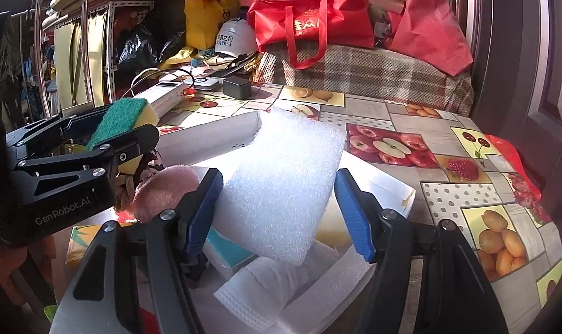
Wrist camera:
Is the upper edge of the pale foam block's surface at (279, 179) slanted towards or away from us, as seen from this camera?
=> away
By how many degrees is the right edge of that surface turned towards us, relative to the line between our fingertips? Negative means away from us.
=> 0
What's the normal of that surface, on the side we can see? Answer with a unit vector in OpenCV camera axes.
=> x=0.02, y=-0.35, z=-0.94
